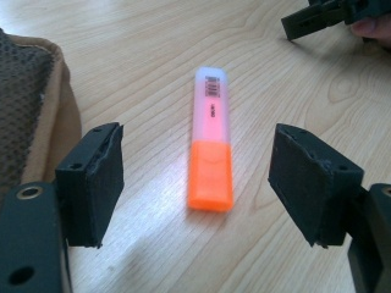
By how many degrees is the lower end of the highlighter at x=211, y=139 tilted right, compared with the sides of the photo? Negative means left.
-1
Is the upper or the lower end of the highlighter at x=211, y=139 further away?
Upper.
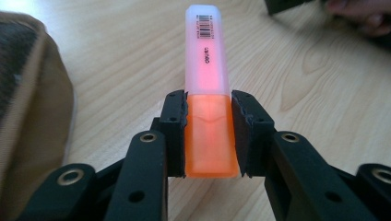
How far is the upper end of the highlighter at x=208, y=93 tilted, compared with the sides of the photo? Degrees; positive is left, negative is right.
4
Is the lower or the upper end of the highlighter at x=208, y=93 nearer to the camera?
Lower.
